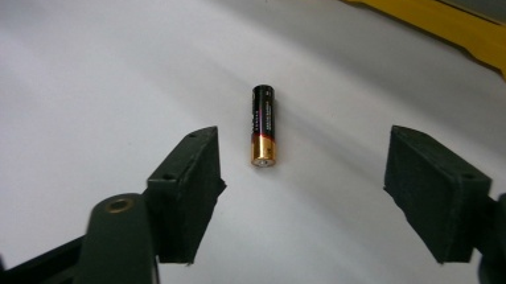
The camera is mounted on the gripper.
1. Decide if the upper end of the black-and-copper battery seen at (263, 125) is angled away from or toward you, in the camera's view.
away from me
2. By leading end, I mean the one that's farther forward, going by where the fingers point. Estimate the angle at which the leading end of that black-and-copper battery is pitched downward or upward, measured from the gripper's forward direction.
45° upward
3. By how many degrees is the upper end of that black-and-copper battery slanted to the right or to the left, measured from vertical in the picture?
1° to the left
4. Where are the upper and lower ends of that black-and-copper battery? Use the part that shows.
(262, 85) and (264, 165)
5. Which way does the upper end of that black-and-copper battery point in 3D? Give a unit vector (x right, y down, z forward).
(-0.01, -0.91, 0.41)
